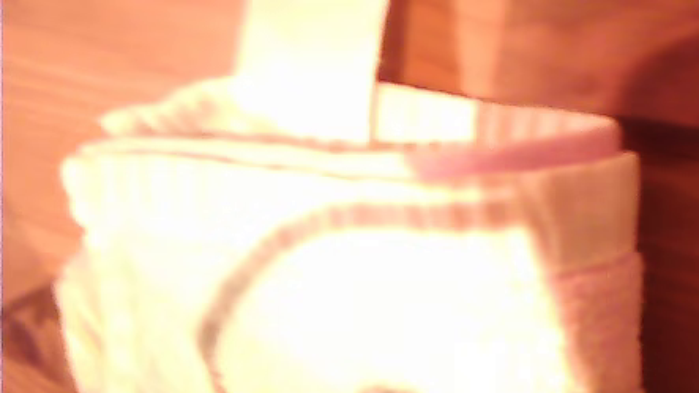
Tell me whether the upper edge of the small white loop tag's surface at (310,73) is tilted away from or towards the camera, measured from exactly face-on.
away from the camera
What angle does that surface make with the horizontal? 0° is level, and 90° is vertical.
12 deg
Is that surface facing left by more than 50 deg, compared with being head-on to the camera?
no
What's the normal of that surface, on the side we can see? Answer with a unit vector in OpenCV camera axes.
[-0.60, -0.15, -0.79]
